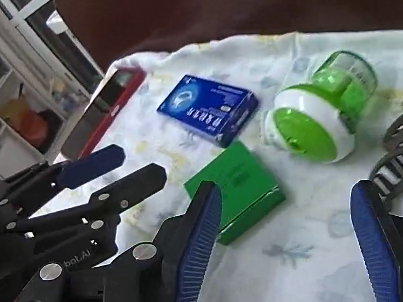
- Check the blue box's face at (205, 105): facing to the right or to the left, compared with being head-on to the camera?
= To the left
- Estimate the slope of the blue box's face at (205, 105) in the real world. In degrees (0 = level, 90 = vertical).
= 2°
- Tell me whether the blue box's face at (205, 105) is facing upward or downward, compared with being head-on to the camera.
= Upward
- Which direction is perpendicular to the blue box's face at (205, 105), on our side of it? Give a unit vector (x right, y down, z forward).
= (-0.56, -0.52, -0.65)
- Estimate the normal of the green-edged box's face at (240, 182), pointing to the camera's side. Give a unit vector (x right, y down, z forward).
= (-0.55, -0.53, -0.65)
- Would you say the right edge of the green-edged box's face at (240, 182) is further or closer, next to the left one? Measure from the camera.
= Closer
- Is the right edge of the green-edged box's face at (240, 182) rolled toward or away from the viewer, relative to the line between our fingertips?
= Toward the viewer
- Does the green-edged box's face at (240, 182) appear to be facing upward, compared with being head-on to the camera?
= Yes
